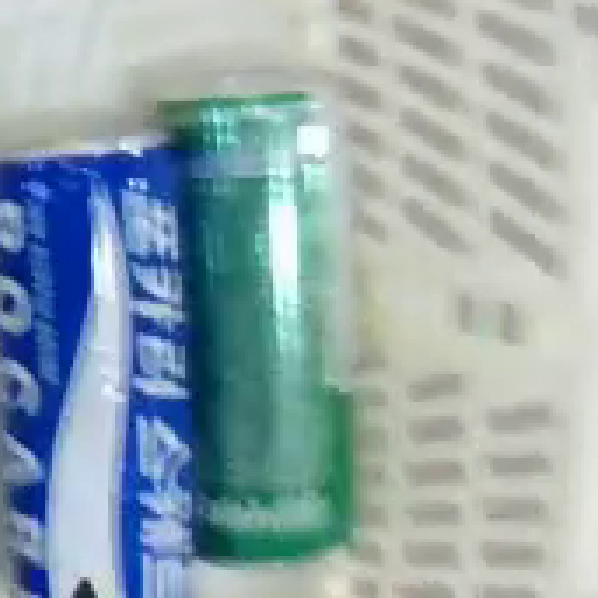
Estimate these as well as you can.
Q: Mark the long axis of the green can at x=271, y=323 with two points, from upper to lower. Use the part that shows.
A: x=255, y=86 and x=272, y=561
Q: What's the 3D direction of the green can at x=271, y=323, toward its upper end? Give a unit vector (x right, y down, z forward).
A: (-0.03, -0.98, -0.18)
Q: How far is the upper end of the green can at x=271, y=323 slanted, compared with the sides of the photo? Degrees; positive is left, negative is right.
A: 2
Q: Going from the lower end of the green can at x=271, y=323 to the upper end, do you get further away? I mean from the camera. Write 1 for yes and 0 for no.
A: 0
